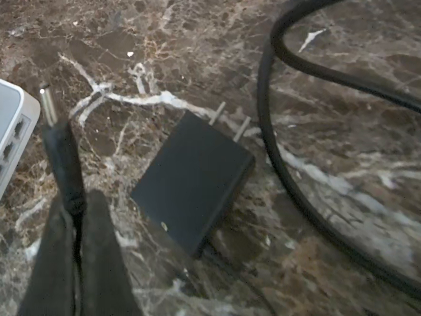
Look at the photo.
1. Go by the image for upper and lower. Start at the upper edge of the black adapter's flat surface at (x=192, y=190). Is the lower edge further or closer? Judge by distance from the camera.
Closer.
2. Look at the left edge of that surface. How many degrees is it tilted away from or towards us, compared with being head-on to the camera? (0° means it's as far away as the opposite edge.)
8° away.
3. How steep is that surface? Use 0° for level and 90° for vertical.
2°.
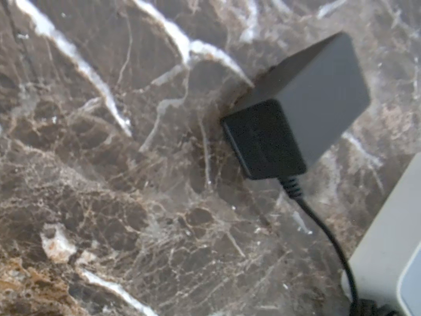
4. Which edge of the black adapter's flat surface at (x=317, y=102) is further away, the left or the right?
Right.
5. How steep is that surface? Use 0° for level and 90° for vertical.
2°.
